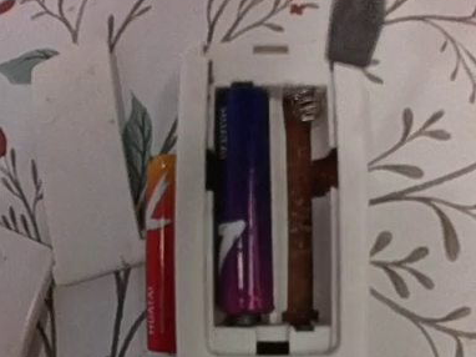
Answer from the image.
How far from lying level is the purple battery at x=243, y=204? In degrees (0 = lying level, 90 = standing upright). 2°.
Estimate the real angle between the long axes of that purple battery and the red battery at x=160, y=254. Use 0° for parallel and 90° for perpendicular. 2°.
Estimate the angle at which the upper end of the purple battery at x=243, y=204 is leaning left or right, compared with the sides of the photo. 0°.
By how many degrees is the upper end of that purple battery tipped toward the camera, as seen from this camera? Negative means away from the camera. -11
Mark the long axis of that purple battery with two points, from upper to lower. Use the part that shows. x=245, y=84 and x=243, y=325
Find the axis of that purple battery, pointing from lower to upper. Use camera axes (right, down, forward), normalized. [0.01, -0.97, 0.23]
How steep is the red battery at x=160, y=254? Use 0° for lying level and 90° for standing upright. 1°.
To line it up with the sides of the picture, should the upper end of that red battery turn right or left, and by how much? 0°.
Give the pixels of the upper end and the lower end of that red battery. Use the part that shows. x=161, y=155 and x=162, y=352
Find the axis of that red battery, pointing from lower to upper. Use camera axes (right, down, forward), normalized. [0.01, -0.98, 0.19]
